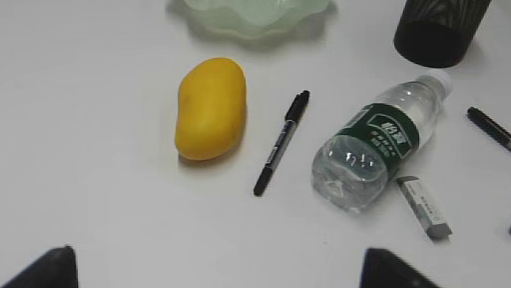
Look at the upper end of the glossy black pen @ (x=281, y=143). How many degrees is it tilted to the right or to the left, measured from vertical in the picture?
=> Right by 26 deg
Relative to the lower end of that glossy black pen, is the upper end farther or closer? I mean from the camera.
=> Farther
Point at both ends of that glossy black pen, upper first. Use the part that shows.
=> (x=306, y=90) and (x=256, y=195)
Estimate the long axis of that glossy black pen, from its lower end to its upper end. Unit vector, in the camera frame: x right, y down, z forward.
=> x=0.36, y=-0.69, z=0.62
